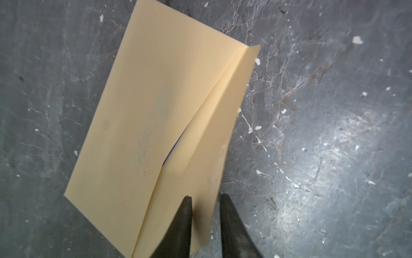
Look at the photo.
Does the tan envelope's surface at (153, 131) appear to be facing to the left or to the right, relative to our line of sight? left
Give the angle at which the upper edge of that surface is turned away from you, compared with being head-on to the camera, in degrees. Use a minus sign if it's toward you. -6
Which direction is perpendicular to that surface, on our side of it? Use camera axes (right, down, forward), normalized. x=-0.27, y=0.08, z=-0.96
